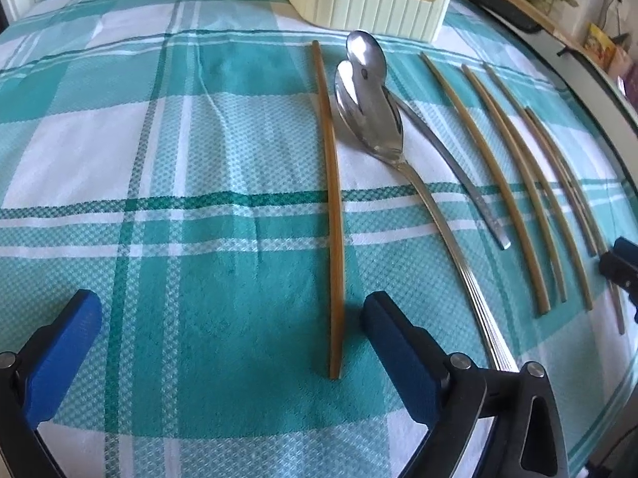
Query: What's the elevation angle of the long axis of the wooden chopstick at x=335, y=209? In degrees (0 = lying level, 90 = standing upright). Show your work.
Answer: Ends: upper x=314, y=40; lower x=334, y=379
Axis, lower to upper (right, down, forward): x=-0.01, y=-0.88, z=0.48
Up: x=0.23, y=-0.47, z=-0.85
Result: 0°.
